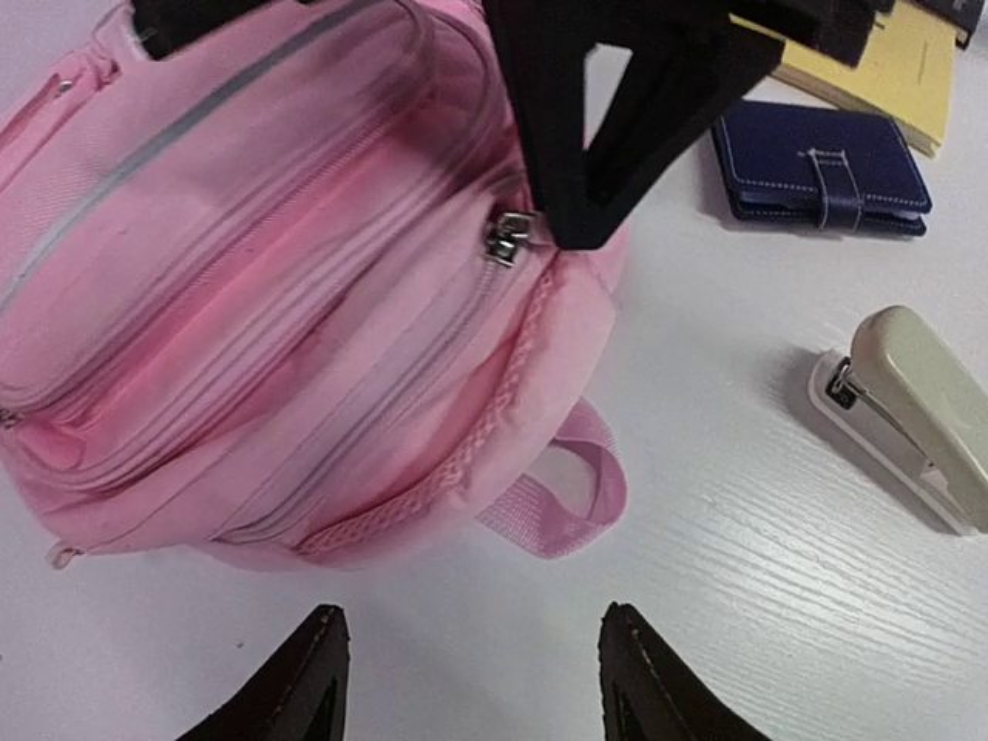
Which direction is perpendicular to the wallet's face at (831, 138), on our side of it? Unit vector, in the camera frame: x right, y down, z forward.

(-0.20, -0.40, -0.89)

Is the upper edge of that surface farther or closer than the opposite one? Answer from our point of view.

farther

